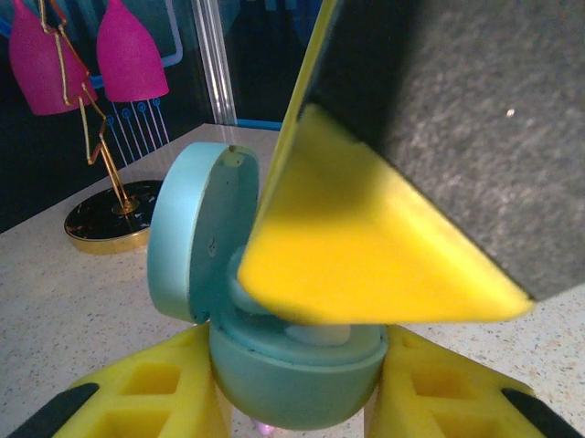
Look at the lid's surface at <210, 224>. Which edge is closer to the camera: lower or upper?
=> the upper edge
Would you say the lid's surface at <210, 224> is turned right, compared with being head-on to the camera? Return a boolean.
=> true
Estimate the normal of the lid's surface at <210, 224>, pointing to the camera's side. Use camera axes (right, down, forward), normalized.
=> x=0.99, y=0.14, z=-0.08
